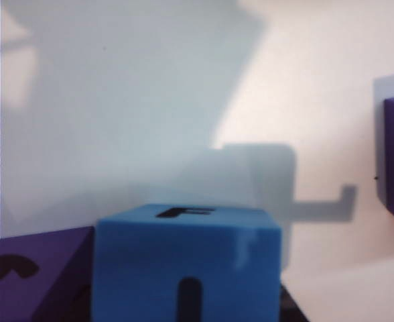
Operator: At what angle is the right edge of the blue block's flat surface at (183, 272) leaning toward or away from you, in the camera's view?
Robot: 7° toward
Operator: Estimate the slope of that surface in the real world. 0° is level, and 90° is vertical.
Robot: 25°
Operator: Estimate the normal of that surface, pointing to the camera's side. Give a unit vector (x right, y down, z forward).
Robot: x=-0.09, y=-0.09, z=-0.99
